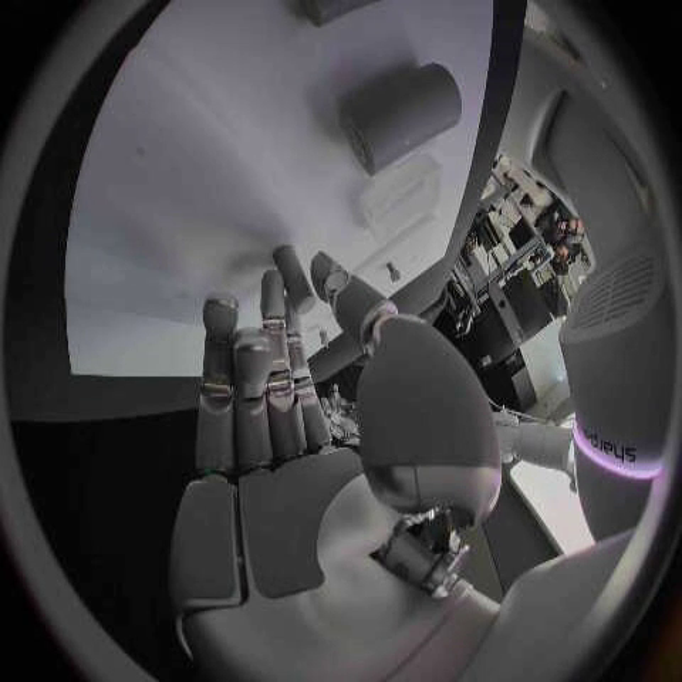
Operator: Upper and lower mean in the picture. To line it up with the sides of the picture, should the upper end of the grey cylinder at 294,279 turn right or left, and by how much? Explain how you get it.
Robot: Ends: upper 281,245; lower 306,312
Result: turn it 20 degrees right
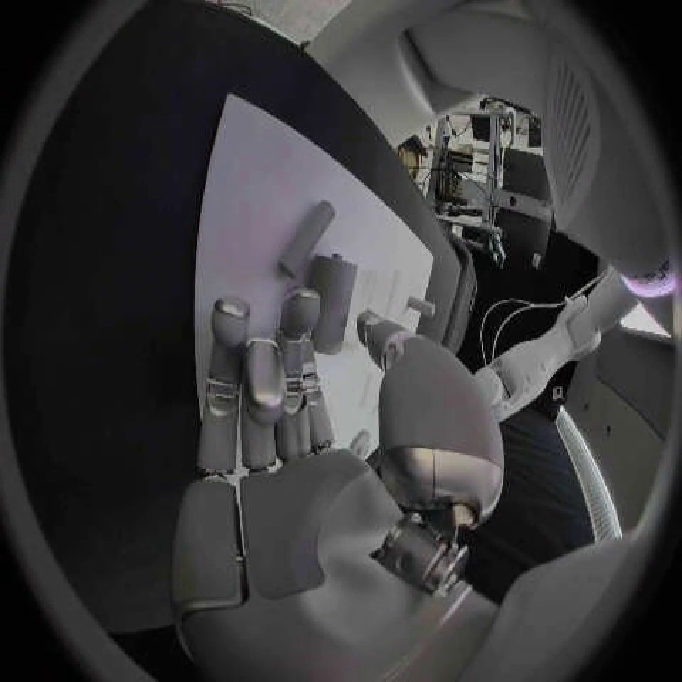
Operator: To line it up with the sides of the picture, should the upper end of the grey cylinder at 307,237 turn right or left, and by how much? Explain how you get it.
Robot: Ends: upper 329,203; lower 285,272
Result: turn it 32 degrees left
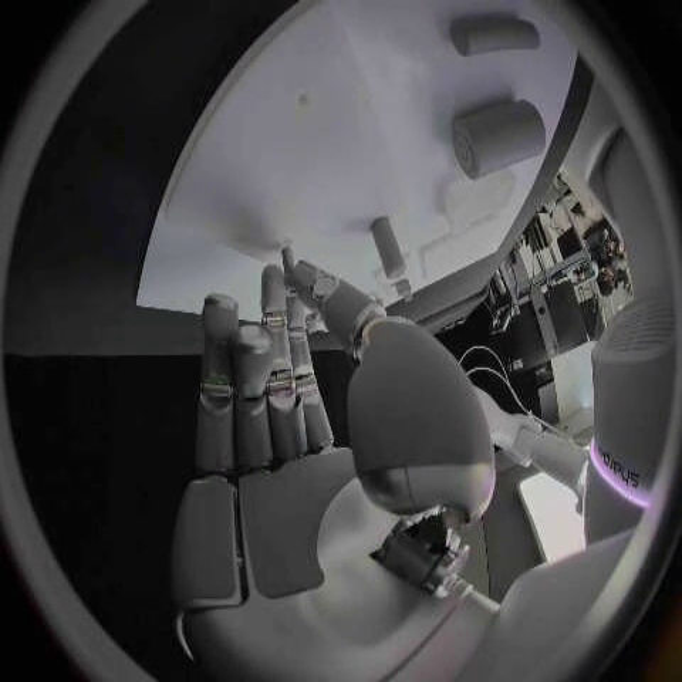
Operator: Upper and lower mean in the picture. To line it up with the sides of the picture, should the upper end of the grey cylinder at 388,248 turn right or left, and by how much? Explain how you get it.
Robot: Ends: upper 377,219; lower 399,277
Result: turn it 21 degrees right
